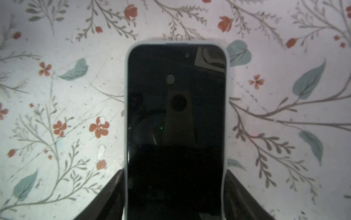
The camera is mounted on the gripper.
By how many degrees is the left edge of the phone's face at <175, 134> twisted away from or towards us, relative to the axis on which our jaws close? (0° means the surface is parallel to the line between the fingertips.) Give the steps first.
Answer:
Normal (right, down, forward): [-0.03, 0.04, -1.00]
Line between the fingertips: [1.00, 0.00, 0.02]
Result: Away by 3°
